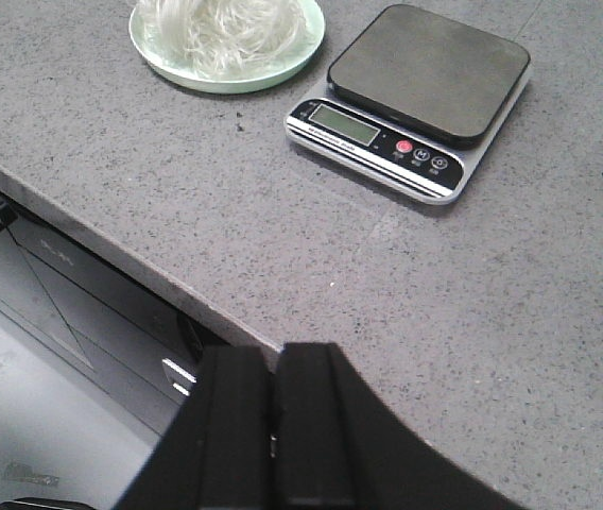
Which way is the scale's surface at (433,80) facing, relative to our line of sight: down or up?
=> Up
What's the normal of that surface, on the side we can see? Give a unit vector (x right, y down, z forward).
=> (0.08, -0.55, -0.83)
